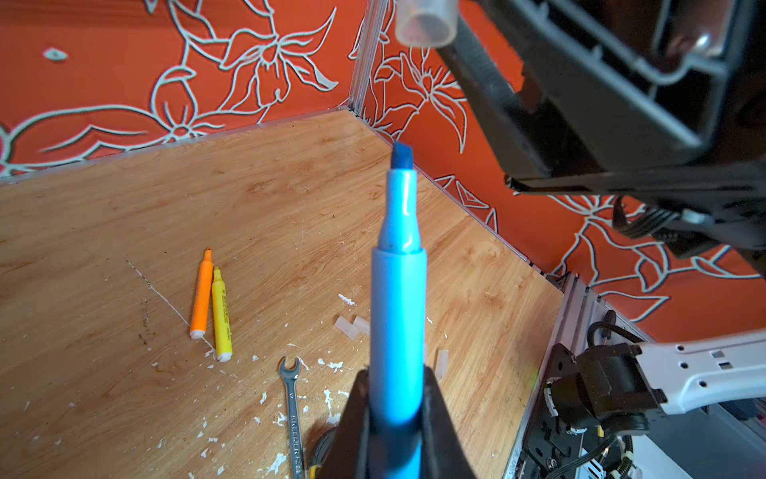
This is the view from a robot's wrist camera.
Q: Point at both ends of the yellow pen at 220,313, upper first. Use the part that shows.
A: 216,267 and 224,361
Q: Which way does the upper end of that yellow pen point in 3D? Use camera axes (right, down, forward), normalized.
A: x=-0.39, y=-0.78, z=0.49
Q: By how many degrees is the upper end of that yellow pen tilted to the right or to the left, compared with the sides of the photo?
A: left by 5 deg
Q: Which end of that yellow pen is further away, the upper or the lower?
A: upper
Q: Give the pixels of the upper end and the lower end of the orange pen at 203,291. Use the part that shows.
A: 209,247 and 196,338
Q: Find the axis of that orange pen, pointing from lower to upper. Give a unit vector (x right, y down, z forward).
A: x=-0.26, y=-0.79, z=0.56
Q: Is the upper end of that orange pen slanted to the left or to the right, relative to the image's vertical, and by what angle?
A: right by 8 deg
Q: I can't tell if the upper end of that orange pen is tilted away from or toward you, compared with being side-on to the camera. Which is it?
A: away
